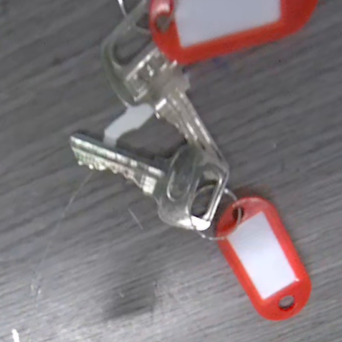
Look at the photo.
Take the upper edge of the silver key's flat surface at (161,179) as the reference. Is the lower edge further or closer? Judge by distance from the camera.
Further
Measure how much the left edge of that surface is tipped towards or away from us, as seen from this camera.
0 degrees
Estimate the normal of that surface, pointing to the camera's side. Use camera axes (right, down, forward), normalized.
[0.03, 0.16, -0.99]
